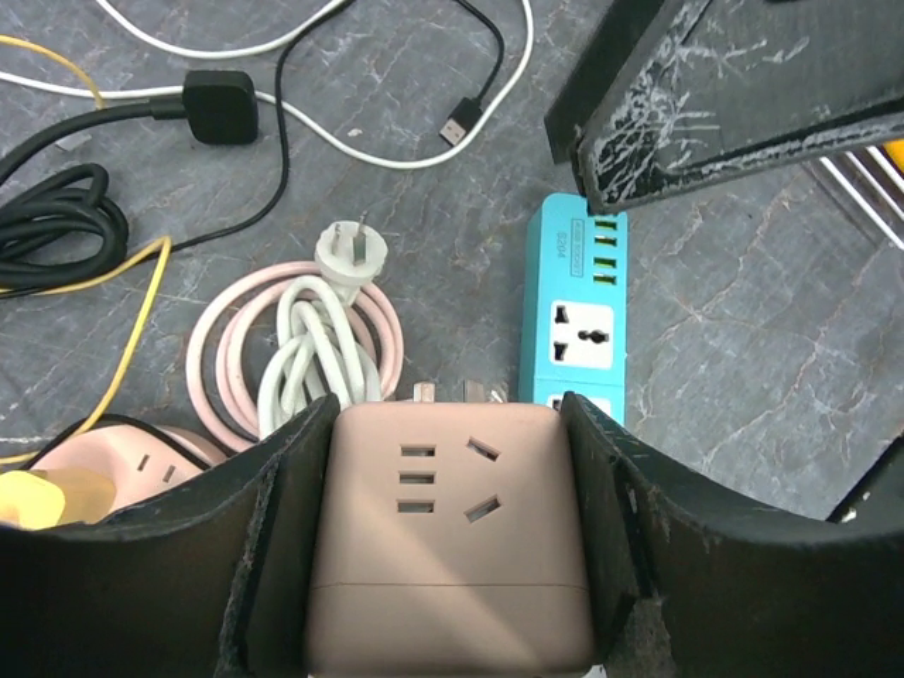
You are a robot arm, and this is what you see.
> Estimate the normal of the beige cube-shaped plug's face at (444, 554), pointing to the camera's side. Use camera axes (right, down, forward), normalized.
x=0.01, y=-0.63, z=-0.78
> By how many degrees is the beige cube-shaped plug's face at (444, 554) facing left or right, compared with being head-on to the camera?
0 deg
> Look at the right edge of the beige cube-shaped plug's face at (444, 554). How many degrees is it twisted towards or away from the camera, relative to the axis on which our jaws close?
away by 2 deg
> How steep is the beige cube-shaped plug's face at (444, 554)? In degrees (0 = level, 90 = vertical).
29 deg
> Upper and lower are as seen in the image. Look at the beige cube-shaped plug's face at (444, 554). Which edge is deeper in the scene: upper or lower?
upper
